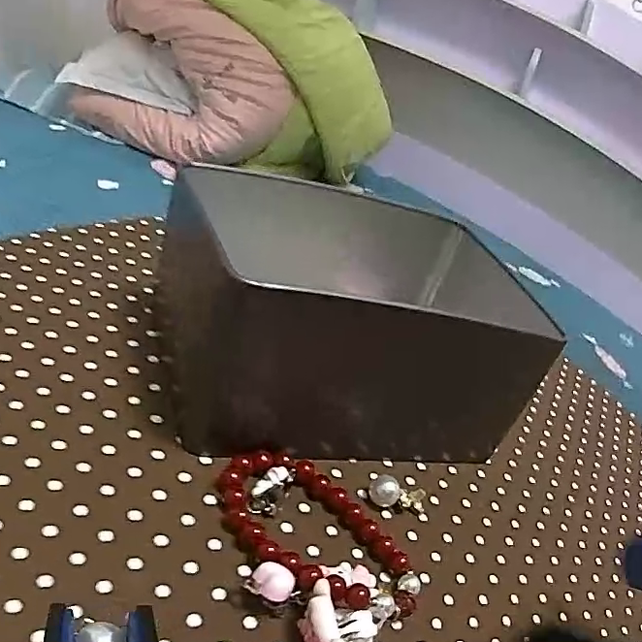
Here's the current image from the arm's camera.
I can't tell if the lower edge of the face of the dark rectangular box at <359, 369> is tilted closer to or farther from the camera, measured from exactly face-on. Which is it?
Farther.
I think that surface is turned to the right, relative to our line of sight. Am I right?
Yes.
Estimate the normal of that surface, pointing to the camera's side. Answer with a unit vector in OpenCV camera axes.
x=0.33, y=0.58, z=-0.74
